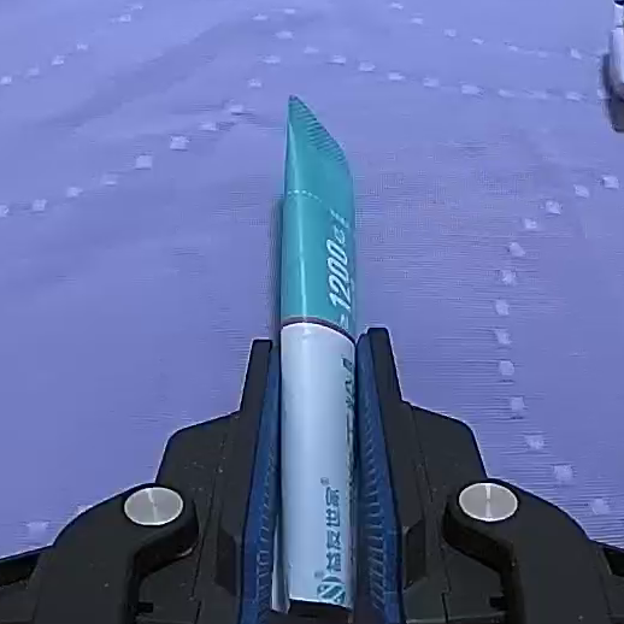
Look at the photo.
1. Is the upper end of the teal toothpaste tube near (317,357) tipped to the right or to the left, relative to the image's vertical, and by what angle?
0 deg
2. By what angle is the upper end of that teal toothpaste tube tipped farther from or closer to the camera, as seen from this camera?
Farther by 35 deg
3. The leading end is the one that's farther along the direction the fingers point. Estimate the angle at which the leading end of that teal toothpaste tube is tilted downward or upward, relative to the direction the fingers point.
Up by 30 deg
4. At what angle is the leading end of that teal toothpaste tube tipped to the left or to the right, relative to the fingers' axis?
Right by 1 deg
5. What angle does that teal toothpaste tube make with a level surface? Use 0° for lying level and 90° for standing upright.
5 deg
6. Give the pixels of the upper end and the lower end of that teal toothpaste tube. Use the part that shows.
(319,99) and (315,613)
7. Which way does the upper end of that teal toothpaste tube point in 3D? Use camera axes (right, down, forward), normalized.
(0.01, -0.83, 0.56)
